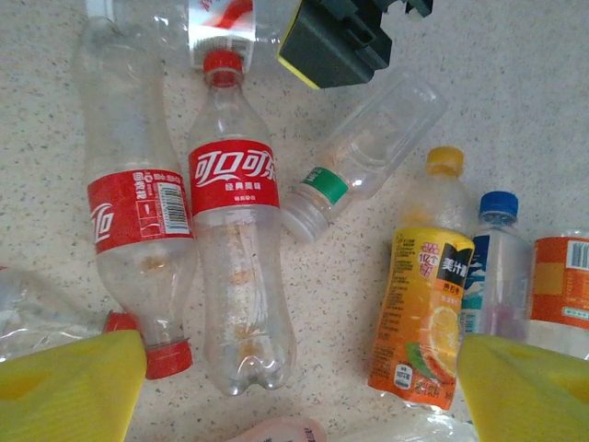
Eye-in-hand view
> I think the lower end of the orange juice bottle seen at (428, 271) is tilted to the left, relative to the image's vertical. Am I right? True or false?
True
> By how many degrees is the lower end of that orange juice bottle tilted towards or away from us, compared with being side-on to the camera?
Towards by 19°
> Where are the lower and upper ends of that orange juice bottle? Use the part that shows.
(405, 400) and (448, 147)
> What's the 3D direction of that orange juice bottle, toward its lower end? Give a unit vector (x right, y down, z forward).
(-0.29, 0.89, -0.34)
